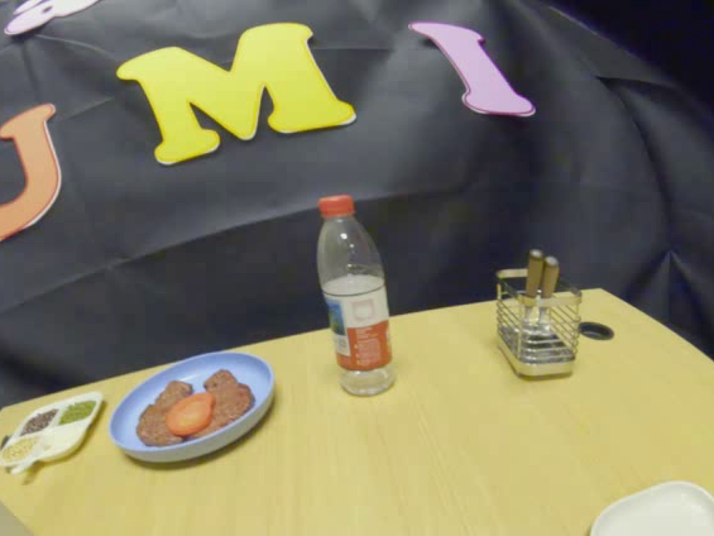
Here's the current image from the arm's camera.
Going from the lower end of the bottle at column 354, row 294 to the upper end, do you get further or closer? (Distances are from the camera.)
Closer.
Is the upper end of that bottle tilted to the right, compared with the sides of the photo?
No.
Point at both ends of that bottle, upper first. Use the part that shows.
column 334, row 196 and column 367, row 394
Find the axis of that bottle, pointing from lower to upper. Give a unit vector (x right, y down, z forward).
x=-0.13, y=-0.98, z=-0.14
